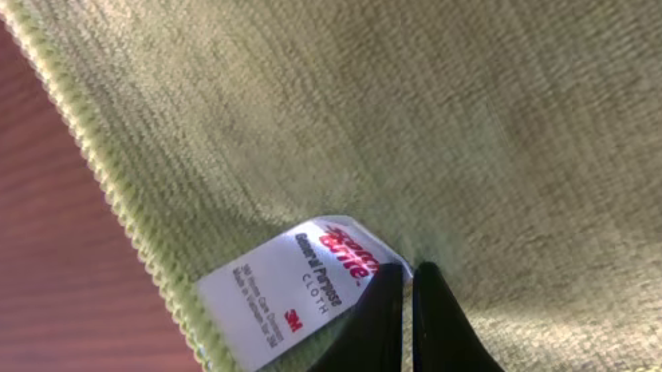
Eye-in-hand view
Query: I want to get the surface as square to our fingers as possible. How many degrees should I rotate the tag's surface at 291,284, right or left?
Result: Turn it right by 14 deg
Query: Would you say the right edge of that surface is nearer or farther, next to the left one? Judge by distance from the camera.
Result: Nearer
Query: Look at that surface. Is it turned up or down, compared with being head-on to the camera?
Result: Down
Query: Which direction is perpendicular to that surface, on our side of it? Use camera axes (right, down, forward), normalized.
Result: [-0.39, 0.32, -0.87]
